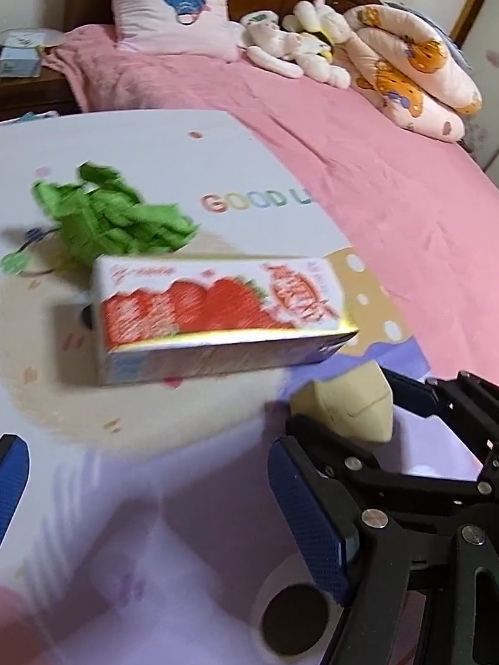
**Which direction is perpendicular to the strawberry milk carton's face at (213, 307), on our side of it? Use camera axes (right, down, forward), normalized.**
(0.39, -0.50, -0.77)

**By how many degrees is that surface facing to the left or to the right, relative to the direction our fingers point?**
right by 12 degrees

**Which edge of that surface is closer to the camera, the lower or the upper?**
lower

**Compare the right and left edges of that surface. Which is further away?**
right

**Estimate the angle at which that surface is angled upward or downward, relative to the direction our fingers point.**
up by 45 degrees

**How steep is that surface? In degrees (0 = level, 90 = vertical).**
2 degrees

